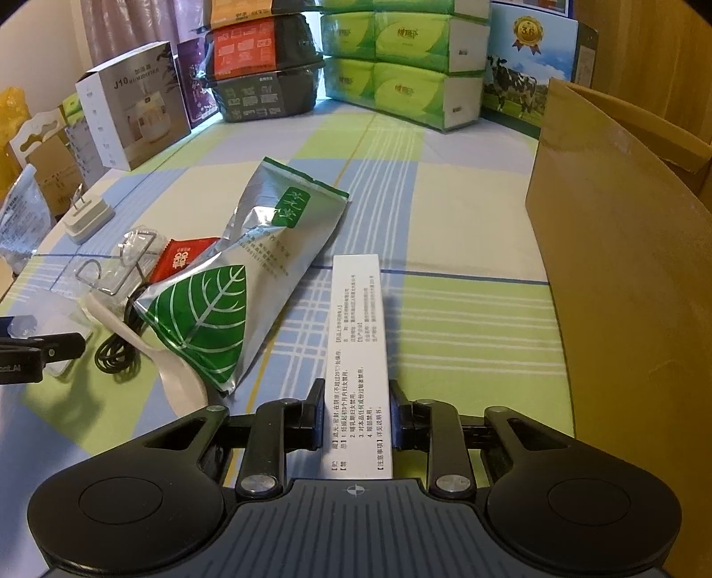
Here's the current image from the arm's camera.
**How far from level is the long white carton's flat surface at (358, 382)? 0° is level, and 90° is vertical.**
3°

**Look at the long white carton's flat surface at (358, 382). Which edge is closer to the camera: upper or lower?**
Lower

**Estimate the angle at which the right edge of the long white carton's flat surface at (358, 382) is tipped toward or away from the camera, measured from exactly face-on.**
4° toward

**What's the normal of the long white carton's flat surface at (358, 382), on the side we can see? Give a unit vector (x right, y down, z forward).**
x=-0.07, y=-0.71, z=-0.70

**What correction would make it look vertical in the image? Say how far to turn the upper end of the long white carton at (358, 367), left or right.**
0°

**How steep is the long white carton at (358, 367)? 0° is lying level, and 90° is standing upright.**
3°

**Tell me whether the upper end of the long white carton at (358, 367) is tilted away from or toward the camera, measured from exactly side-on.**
Away

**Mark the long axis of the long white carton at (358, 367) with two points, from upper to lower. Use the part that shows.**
(358, 255) and (358, 479)

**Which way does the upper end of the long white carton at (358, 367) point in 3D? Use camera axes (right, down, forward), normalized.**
x=0.01, y=-0.70, z=0.71

